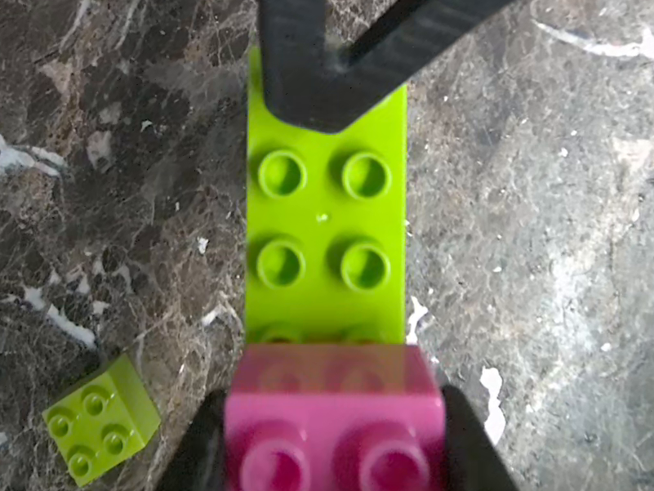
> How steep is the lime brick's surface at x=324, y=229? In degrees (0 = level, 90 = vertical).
5°
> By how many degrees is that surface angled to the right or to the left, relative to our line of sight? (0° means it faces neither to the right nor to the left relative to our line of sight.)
0°
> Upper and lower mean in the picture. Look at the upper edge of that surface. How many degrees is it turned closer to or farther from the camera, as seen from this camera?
Closer by 7°
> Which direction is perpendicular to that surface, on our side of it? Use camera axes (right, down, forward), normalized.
x=0.01, y=0.14, z=-0.99
